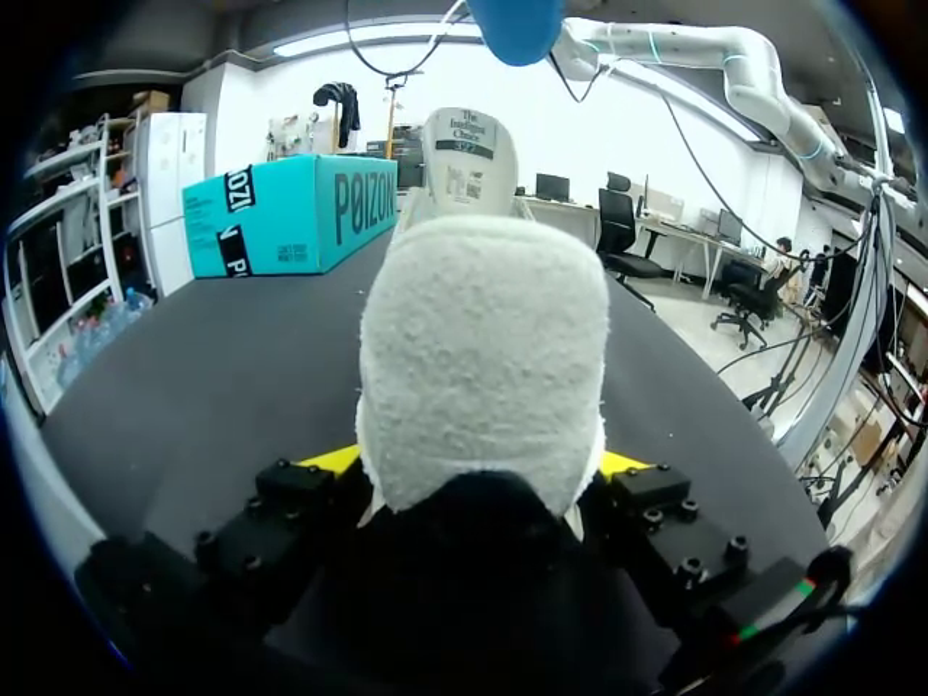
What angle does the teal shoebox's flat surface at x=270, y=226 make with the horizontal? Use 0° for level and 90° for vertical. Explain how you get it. Normal (right, down, forward): (-0.01, 0.54, -0.84)
Up: (0.07, -0.85, -0.53)
Result: 89 deg.
